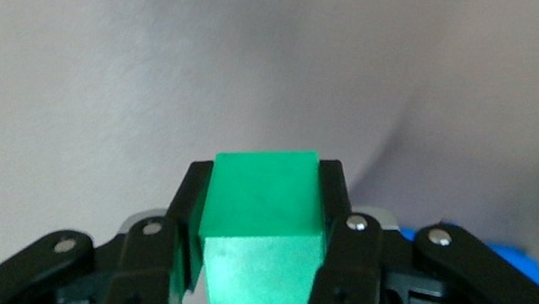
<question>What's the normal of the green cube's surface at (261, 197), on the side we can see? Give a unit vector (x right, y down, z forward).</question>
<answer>(-0.06, -0.78, -0.62)</answer>
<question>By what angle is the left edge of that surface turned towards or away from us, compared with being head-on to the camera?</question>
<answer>6 degrees away from us</answer>
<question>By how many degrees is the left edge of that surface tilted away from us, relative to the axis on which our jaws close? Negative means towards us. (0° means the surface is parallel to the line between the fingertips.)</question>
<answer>1</answer>
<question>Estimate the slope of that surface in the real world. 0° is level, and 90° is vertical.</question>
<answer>85 degrees</answer>
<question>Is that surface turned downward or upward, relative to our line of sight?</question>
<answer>upward</answer>
